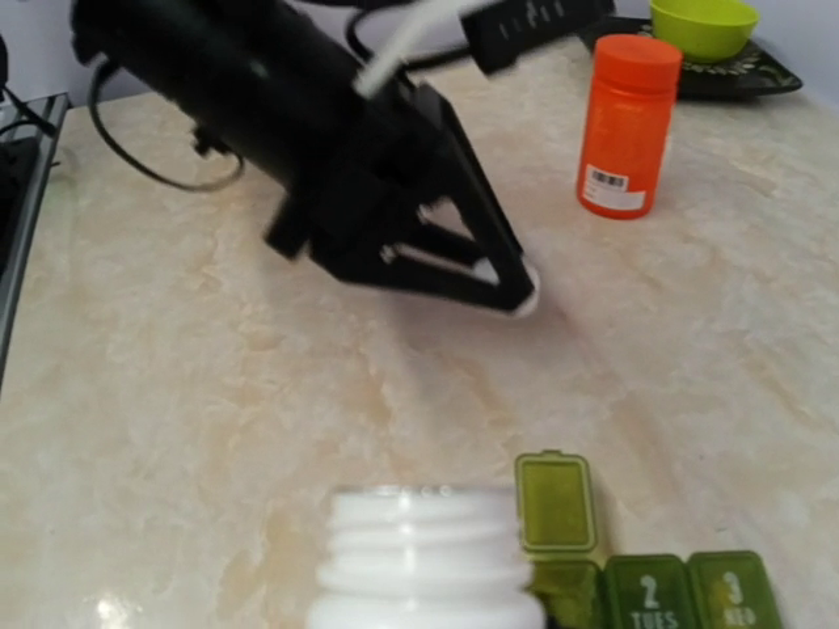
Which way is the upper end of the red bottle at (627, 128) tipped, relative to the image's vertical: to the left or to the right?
Right

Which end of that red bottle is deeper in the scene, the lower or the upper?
Lower

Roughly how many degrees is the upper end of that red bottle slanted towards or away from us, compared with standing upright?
1 degree away

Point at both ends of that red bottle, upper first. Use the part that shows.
(641, 36) and (611, 217)

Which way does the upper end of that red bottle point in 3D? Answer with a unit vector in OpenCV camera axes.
[-0.01, -0.76, -0.65]

